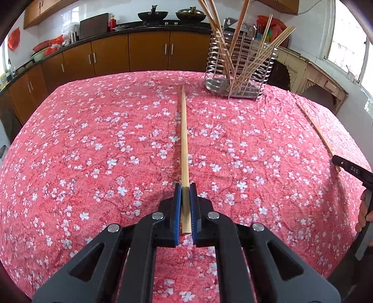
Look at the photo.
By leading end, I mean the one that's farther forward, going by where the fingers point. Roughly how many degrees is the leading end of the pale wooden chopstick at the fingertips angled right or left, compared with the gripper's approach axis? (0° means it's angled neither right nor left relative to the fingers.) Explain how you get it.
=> Ends: upper [183, 85]; lower [186, 233]
Axis, lower to upper (right, down, forward): x=-0.02, y=-0.75, z=0.67
Fingers: x=-0.01, y=-0.26, z=0.96
Result: 1° left
